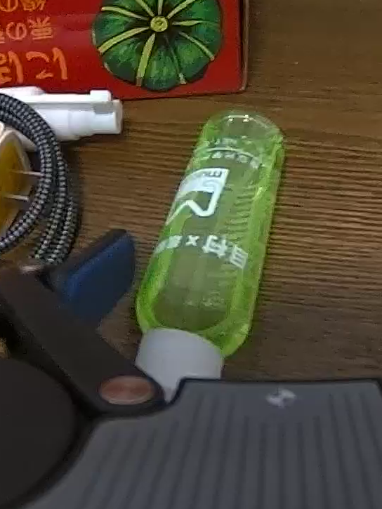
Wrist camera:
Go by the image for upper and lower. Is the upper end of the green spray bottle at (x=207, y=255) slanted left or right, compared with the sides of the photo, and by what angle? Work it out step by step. Ends: upper (x=248, y=111); lower (x=168, y=397)
Result: right by 16°
